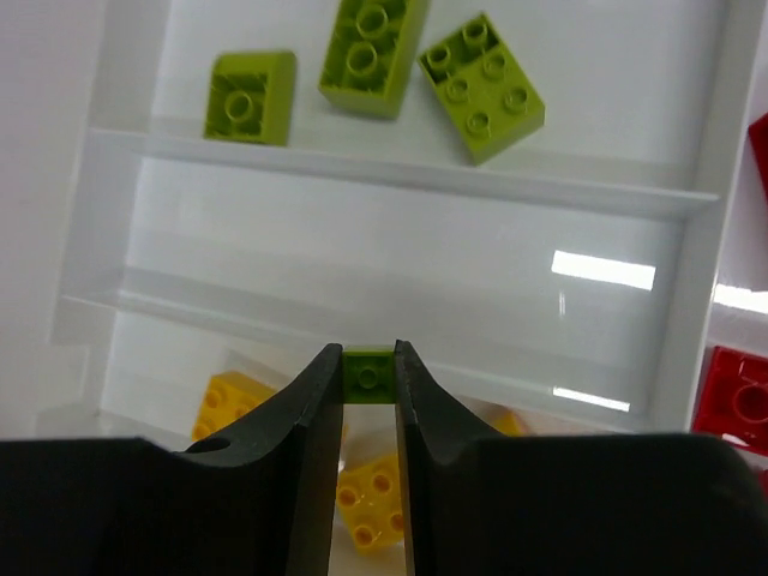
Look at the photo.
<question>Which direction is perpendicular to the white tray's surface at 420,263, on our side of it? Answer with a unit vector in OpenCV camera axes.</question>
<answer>[-0.27, -0.04, -0.96]</answer>
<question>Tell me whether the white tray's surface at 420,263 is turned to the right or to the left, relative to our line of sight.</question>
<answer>left</answer>
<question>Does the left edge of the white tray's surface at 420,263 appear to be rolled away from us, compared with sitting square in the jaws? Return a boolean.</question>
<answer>true</answer>
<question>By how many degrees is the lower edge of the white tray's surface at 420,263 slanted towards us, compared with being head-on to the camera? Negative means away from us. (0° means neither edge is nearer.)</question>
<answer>5</answer>
